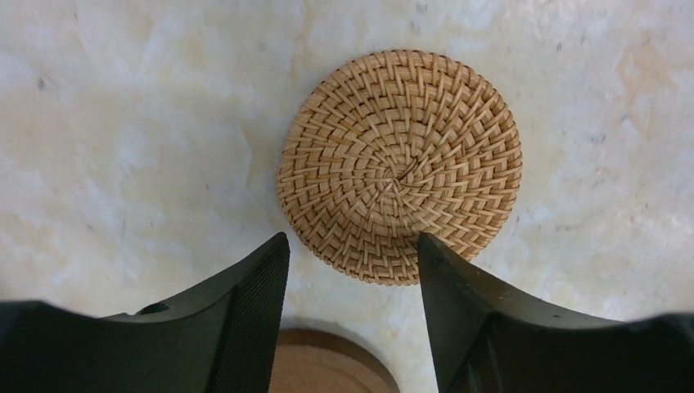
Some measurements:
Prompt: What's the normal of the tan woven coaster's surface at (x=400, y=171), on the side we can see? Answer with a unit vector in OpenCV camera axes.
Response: [-0.08, 0.25, -0.96]

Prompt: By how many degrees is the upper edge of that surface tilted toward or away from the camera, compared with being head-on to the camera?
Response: toward by 11 deg

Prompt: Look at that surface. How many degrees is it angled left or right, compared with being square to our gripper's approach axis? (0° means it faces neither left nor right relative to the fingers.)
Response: left by 5 deg

